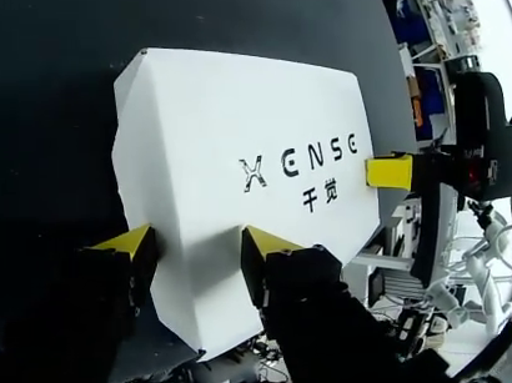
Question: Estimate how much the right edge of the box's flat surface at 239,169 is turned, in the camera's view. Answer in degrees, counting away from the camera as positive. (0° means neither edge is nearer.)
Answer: 42

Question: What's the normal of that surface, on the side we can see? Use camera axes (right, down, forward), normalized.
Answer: [0.72, 0.04, -0.69]

